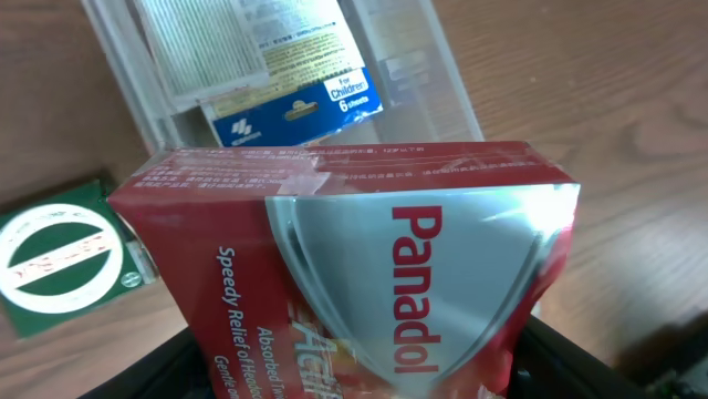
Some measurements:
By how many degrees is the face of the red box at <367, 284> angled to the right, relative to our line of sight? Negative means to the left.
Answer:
2
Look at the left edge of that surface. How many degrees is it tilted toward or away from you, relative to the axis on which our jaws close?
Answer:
0°
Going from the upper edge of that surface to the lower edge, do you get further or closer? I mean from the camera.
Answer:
further
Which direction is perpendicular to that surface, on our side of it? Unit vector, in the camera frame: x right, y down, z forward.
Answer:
[-0.01, 0.40, -0.92]
